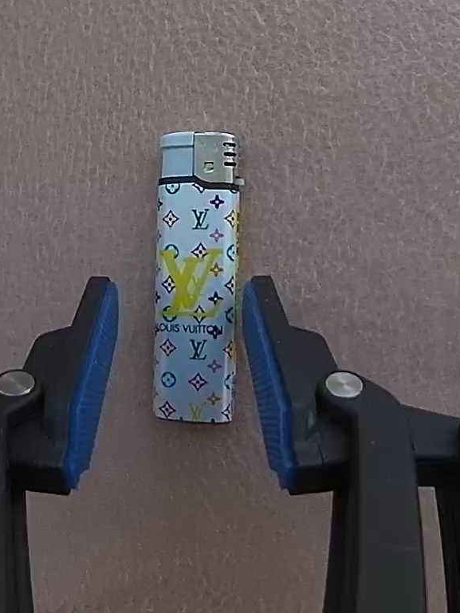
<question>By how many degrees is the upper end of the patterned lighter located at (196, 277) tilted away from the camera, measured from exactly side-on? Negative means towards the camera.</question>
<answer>-5</answer>
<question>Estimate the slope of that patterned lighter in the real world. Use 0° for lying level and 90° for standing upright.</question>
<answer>4°</answer>
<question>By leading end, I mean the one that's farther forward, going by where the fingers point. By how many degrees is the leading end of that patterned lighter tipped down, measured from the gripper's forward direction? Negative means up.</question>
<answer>-67</answer>
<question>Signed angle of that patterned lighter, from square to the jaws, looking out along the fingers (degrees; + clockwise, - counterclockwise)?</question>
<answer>2</answer>
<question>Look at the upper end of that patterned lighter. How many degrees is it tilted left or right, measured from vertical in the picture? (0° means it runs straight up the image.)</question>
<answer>2° right</answer>
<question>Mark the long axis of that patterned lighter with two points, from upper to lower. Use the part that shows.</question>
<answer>(201, 131) and (189, 423)</answer>
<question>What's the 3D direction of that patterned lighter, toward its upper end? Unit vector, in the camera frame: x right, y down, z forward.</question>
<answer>x=0.04, y=-0.99, z=-0.14</answer>
